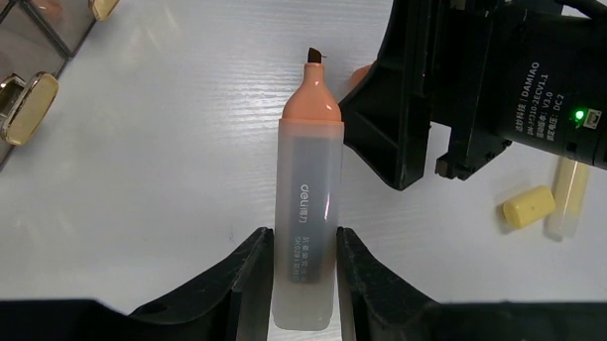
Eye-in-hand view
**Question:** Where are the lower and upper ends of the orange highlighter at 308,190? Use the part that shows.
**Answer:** 303,330 and 313,49

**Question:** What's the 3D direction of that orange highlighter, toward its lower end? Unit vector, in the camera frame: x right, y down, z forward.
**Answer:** (-0.03, 1.00, 0.04)

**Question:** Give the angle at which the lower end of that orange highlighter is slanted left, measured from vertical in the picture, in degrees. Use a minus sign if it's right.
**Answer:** 2

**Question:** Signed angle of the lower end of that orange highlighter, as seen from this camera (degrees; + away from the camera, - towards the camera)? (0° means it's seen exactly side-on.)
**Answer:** 6

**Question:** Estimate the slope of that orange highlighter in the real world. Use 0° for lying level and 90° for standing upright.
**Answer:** 10 degrees

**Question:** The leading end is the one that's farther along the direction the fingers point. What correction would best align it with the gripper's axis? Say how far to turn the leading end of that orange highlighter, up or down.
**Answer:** turn it down by 44 degrees

